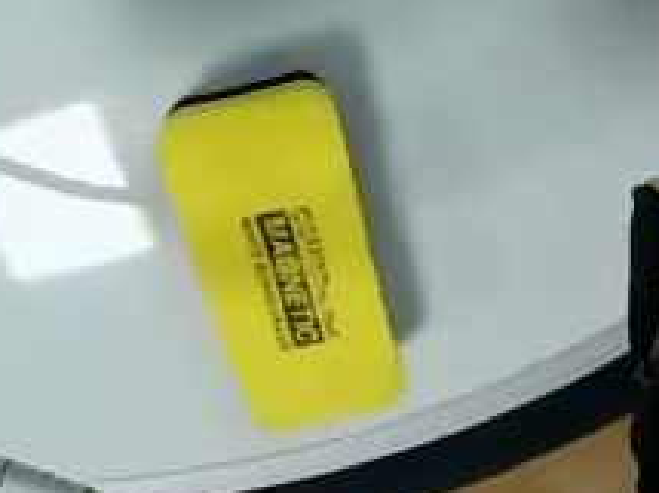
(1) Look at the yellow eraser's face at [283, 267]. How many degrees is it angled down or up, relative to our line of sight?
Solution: down by 26 degrees
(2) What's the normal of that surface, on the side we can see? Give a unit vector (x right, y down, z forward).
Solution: (0.08, 0.41, -0.91)
